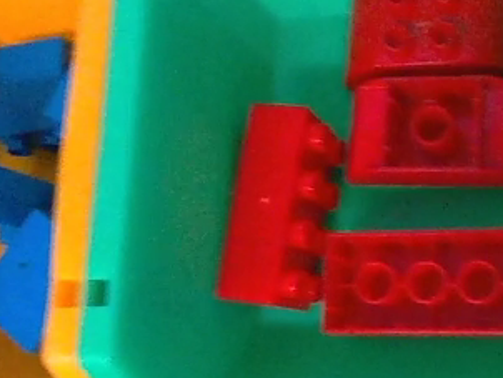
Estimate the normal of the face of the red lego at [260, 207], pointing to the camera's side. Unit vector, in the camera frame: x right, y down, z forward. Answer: [-0.41, -0.25, -0.88]
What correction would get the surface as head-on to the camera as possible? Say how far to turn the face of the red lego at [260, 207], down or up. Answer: turn it down by 14°
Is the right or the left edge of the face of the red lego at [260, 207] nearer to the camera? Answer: right
